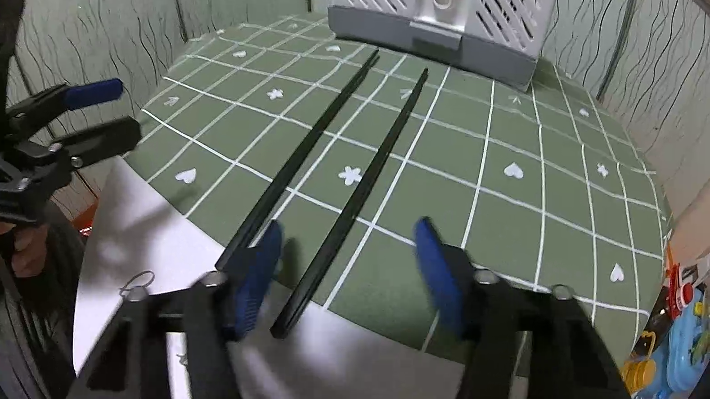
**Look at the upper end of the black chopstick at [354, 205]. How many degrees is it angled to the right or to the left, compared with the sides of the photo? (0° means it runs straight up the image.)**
Right by 29 deg.

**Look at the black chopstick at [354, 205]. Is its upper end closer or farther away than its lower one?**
Farther away.

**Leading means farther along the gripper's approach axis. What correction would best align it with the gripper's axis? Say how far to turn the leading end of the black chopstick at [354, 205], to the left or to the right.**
Turn it left by 30 deg.

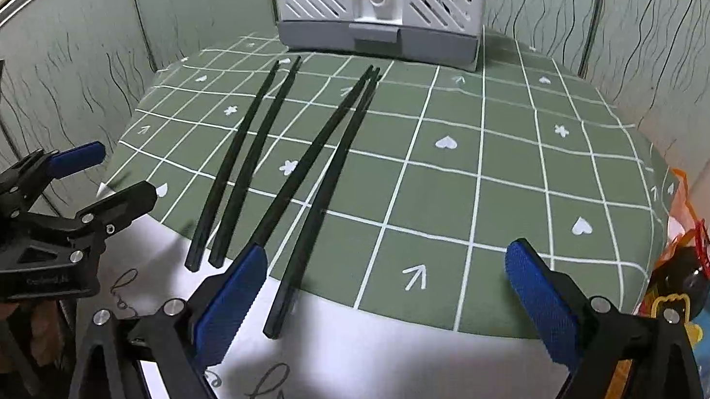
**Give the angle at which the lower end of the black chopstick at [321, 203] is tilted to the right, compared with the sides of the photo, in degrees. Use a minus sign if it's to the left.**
-22

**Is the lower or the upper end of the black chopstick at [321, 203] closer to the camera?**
Lower.

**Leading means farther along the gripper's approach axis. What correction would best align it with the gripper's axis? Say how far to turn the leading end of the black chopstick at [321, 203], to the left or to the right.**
Turn it left by 13 deg.

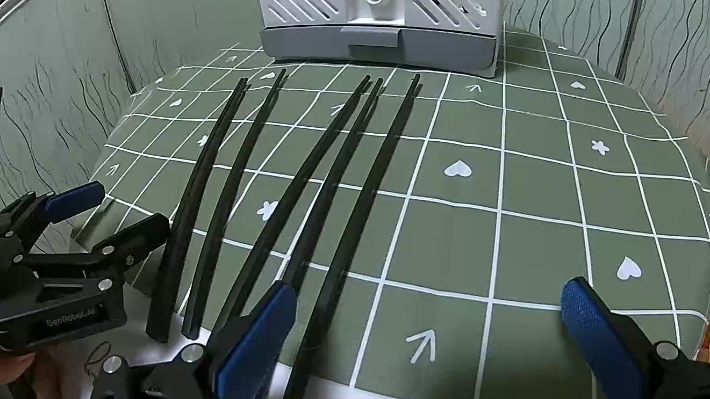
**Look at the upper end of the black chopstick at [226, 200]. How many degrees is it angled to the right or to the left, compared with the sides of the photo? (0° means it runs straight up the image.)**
Right by 20 deg.

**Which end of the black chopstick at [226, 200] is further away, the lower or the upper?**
Upper.

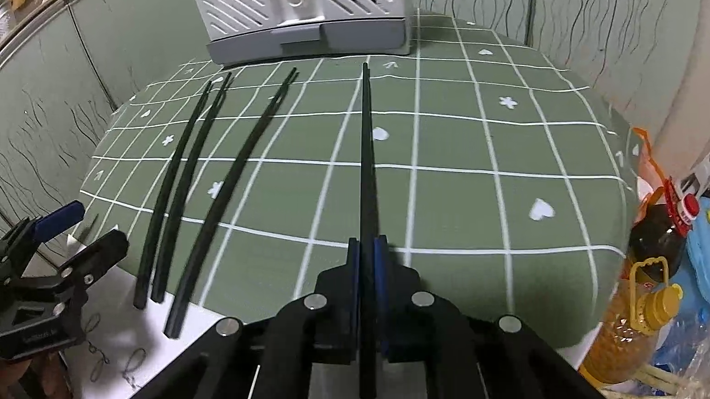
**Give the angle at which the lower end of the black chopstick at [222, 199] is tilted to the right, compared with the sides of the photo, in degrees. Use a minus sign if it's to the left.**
-25

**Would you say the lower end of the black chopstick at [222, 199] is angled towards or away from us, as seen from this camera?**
Towards.

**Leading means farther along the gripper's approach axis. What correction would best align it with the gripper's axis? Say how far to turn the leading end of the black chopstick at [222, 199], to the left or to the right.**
Turn it left by 10 deg.

